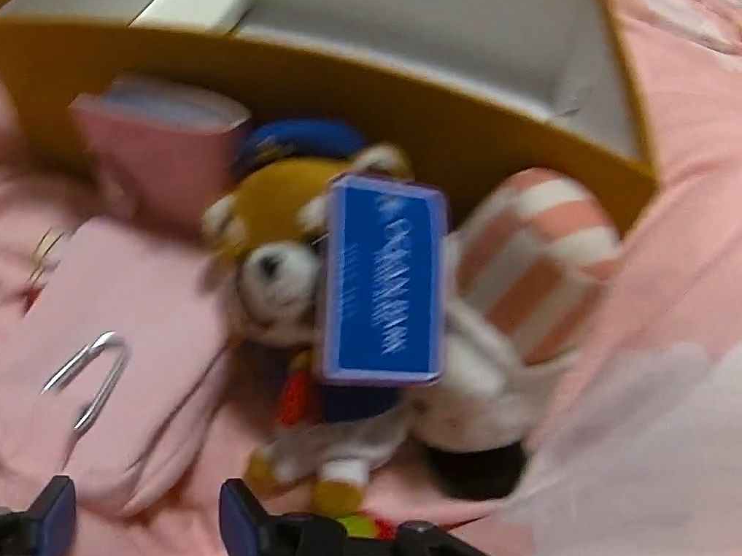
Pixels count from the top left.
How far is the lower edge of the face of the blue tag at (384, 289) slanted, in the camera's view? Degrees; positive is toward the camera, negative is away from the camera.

2

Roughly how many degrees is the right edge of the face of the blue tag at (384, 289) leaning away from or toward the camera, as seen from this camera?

away from the camera by 22°

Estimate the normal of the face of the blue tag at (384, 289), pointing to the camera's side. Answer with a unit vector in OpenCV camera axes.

x=0.36, y=-0.06, z=-0.93

